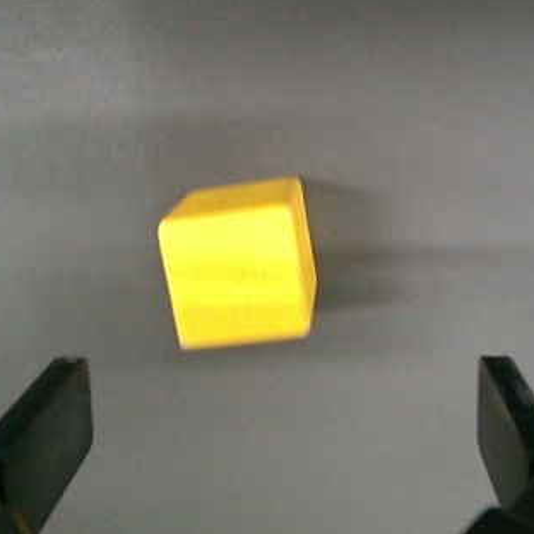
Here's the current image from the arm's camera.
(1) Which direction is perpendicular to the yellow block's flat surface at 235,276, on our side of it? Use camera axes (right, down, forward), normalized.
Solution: x=-0.06, y=0.30, z=-0.95
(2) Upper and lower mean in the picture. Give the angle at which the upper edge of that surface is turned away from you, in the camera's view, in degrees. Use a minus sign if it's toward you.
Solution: -18
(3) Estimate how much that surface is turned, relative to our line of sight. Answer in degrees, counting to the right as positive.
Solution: -6
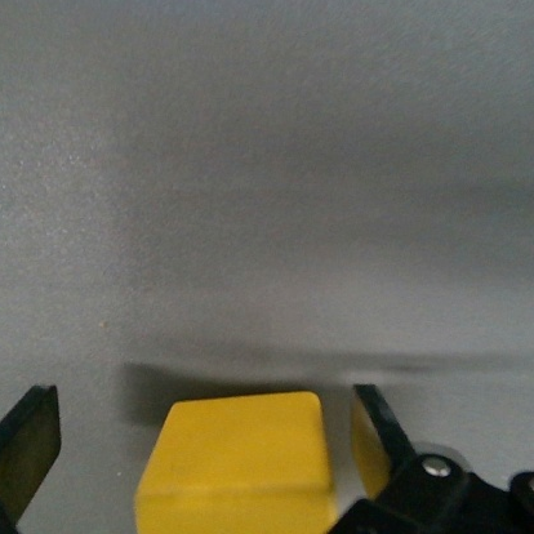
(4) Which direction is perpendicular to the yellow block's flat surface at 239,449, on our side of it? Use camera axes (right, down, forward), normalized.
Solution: x=-0.09, y=-0.96, z=-0.28
